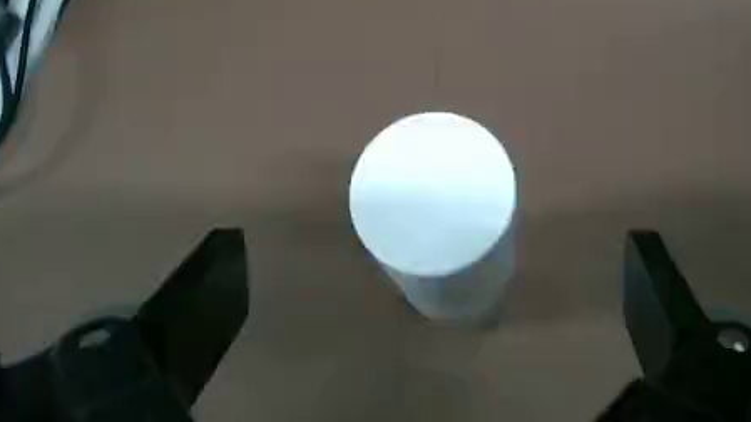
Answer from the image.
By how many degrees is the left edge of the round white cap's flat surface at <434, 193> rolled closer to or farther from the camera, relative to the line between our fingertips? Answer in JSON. {"direction": "farther", "degrees": 2}
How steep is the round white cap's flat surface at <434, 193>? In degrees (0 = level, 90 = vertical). 0 degrees
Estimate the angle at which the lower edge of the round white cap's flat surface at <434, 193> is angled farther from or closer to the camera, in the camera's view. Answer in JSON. {"direction": "closer", "degrees": 17}
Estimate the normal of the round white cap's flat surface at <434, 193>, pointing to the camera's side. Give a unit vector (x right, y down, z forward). x=-0.18, y=-0.27, z=-0.95
